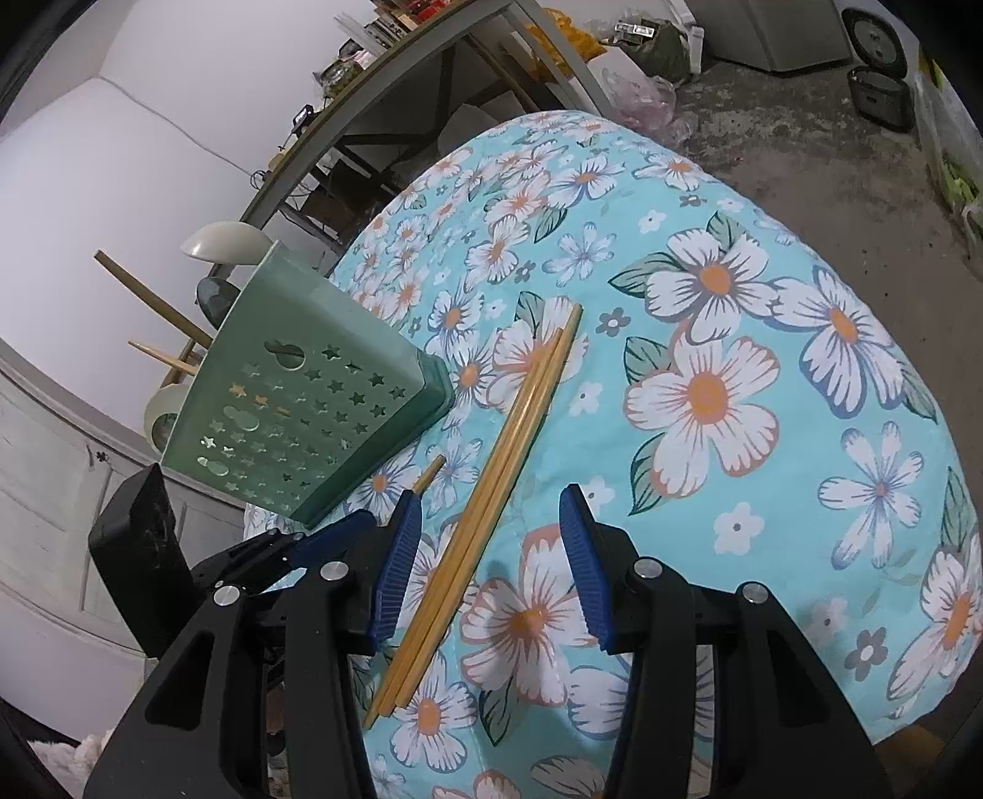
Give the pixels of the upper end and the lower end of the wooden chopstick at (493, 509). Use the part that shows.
(579, 305) and (398, 706)
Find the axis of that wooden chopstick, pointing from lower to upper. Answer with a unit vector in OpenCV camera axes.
(0.40, -0.89, 0.21)
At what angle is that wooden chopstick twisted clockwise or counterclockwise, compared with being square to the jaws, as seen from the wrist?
CW by 26°
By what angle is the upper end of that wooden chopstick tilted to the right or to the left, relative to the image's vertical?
right by 24°
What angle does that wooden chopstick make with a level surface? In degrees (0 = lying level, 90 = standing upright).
0°
